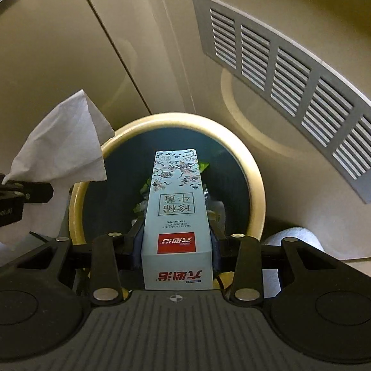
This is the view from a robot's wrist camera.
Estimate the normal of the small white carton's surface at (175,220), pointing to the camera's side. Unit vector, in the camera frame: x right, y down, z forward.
[-0.05, -0.86, -0.50]

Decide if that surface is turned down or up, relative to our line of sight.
up

